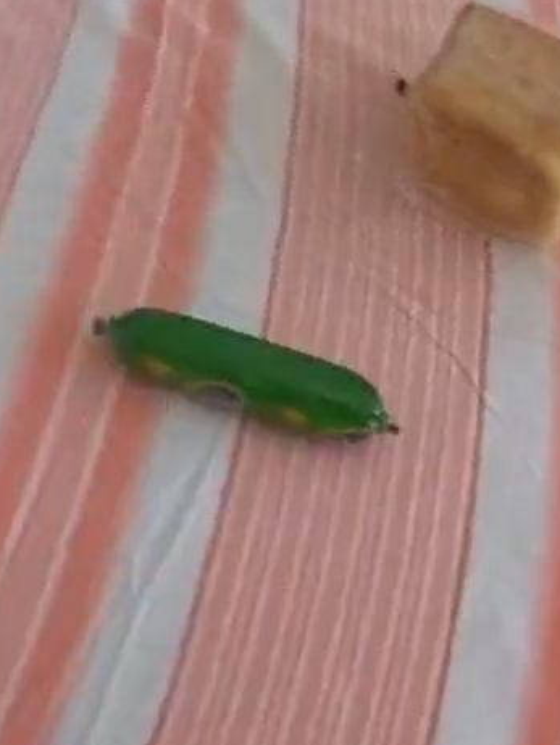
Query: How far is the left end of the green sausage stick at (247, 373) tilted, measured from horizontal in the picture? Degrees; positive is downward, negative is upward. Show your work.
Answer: Ends: left (94, 325); right (398, 424)
Result: -18
